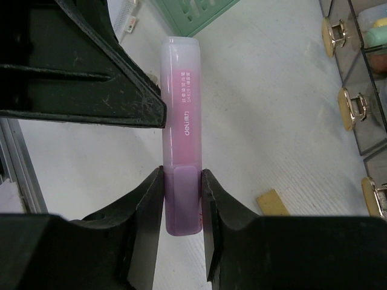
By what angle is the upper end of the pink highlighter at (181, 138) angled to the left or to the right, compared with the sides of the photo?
Left by 1 degree
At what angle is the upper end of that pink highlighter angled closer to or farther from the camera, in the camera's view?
Farther by 3 degrees
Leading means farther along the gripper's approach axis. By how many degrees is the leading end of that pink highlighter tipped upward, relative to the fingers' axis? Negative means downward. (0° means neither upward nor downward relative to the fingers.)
39
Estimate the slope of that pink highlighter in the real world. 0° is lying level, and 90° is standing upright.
14 degrees
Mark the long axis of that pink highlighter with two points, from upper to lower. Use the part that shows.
(180, 37) and (183, 235)
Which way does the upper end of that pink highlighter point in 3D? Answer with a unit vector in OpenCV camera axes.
(-0.01, -1.00, 0.01)
